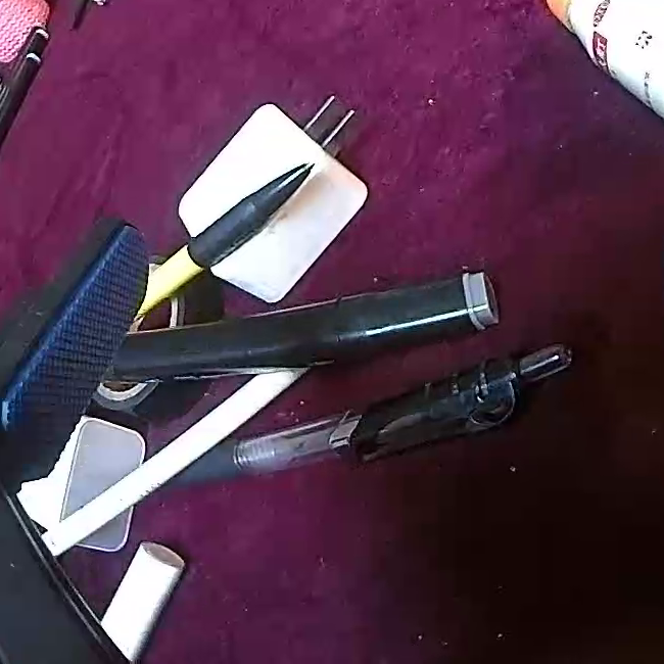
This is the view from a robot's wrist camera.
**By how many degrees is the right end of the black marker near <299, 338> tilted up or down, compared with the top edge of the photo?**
up by 10°

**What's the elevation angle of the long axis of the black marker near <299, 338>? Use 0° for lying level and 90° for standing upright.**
10°

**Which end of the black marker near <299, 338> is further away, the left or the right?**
left

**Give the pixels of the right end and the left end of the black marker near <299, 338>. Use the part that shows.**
<495, 295> and <100, 361>

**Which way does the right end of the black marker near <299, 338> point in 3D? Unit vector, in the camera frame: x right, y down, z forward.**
x=0.89, y=-0.18, z=-0.42

